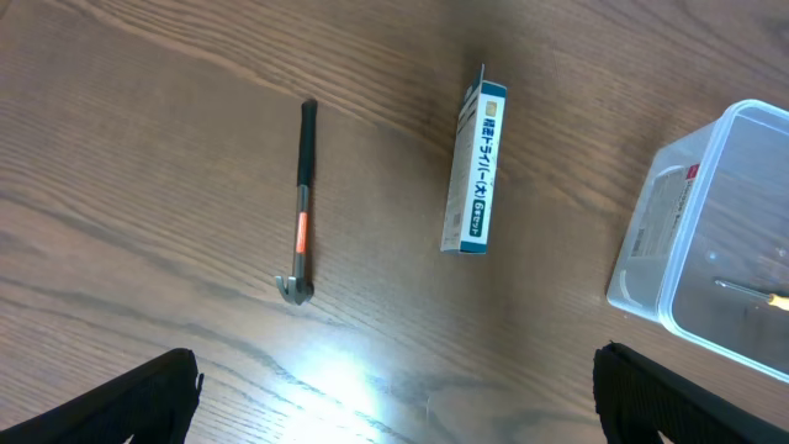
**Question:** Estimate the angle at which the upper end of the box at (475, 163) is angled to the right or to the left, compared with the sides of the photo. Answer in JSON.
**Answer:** {"direction": "right", "degrees": 8}

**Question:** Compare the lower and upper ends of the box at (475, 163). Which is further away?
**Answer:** Upper.

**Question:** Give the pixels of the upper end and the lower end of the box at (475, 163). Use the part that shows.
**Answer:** (488, 66) and (462, 254)

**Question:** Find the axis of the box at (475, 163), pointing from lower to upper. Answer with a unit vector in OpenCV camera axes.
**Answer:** (0.15, -0.98, 0.08)

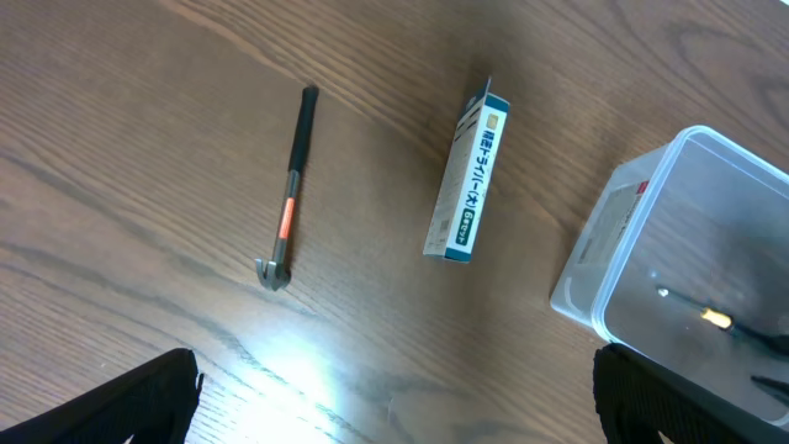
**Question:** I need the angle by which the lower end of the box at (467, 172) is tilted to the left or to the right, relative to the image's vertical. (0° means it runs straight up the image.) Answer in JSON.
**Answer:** {"direction": "left", "degrees": 15}

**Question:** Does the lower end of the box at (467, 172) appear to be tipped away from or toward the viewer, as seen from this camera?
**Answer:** Toward.

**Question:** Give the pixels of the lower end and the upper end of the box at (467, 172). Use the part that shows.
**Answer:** (443, 259) and (493, 79)

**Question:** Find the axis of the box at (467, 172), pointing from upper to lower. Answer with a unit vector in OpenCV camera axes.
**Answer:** (-0.28, 0.96, -0.08)

